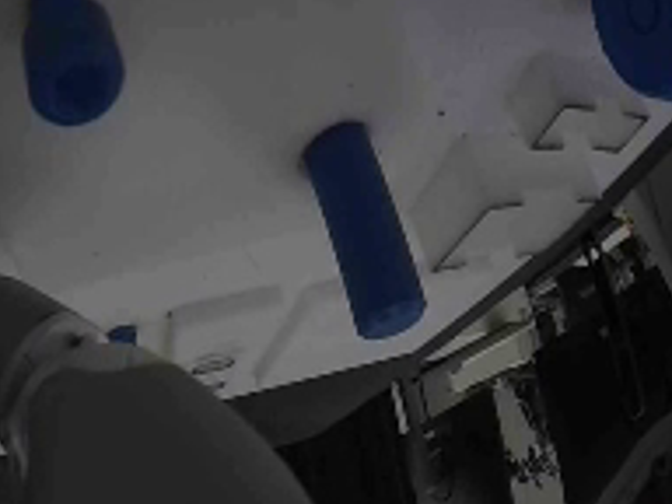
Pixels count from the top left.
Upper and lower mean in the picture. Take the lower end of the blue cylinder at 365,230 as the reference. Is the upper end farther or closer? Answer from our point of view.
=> farther
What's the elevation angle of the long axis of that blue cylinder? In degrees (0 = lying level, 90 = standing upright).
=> 90 degrees
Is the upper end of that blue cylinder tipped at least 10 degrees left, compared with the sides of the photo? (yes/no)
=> yes
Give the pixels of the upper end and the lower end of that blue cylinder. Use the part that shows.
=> 329,129 and 395,334
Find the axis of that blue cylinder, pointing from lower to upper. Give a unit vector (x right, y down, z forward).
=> [-0.33, -0.89, 0.33]
